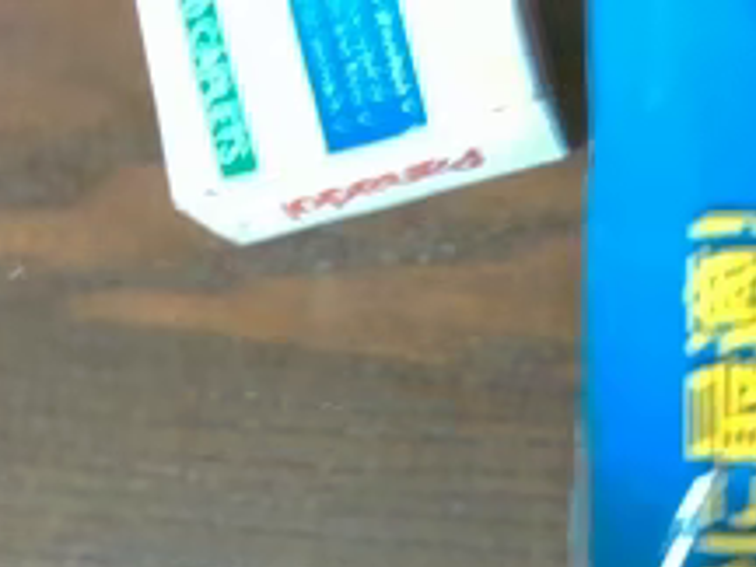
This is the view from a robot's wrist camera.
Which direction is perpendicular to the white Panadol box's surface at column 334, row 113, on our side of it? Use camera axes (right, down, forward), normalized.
[-0.22, -0.07, -0.97]
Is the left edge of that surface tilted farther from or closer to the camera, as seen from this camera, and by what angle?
15 degrees farther from the camera
